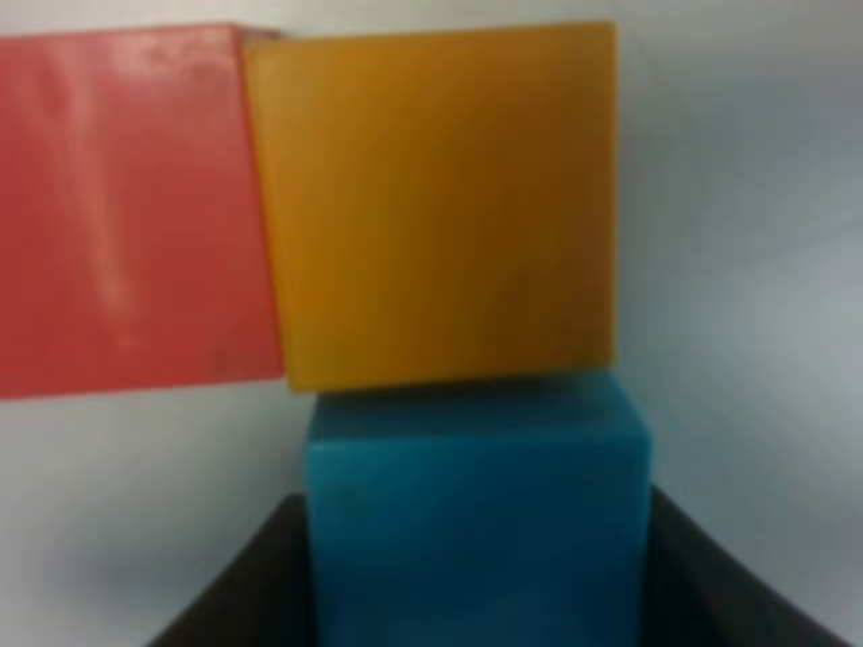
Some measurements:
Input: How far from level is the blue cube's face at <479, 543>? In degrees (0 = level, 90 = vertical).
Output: 7°
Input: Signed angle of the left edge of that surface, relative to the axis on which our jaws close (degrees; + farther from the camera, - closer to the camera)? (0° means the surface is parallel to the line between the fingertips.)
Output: -1
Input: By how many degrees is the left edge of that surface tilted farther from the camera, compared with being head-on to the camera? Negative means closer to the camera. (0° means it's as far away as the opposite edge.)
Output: -5
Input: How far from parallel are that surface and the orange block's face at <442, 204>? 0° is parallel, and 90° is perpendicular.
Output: 4°
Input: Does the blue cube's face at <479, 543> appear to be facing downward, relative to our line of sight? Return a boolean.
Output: True
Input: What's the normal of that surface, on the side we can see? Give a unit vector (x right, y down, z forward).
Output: x=0.02, y=0.25, z=-0.97
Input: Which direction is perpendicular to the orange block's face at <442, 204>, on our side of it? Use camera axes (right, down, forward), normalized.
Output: x=0.09, y=0.24, z=-0.97
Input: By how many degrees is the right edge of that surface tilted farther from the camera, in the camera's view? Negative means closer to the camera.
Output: 6
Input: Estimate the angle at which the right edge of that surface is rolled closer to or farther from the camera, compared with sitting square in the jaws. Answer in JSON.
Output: {"direction": "farther", "degrees": 5}
